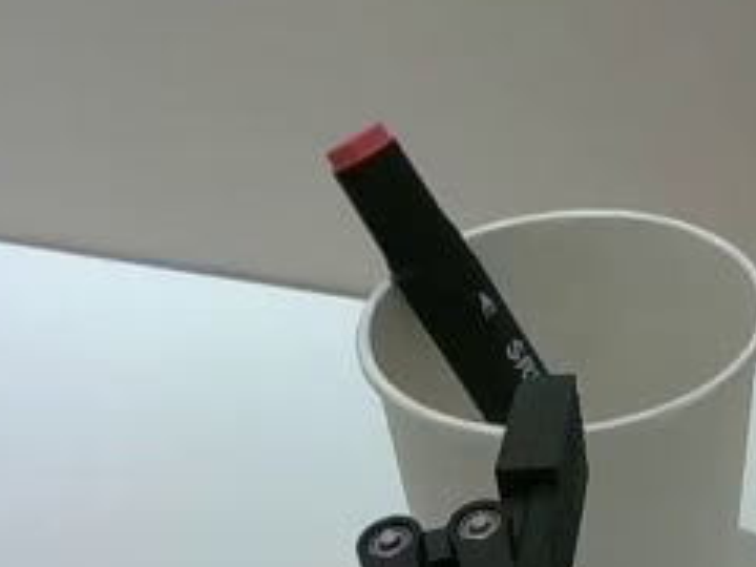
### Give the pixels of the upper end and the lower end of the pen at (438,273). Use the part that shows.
(352,138) and (524,408)

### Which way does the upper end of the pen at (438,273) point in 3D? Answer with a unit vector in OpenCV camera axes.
x=-0.53, y=-0.82, z=-0.19

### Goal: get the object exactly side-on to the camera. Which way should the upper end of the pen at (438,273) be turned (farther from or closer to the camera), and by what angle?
turn it 12° farther from the camera

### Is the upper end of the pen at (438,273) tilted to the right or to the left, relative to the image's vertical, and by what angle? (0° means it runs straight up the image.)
33° to the left

